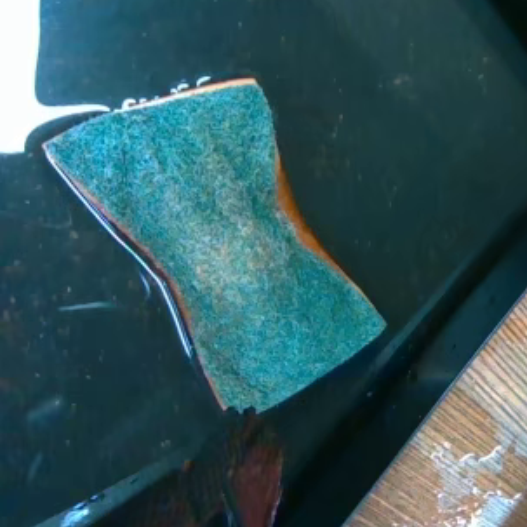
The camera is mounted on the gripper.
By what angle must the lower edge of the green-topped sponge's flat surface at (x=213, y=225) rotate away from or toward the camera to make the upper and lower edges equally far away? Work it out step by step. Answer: Normal (right, down, forward): [0.11, 0.09, -0.99]
Result: turn it toward the camera by 2°
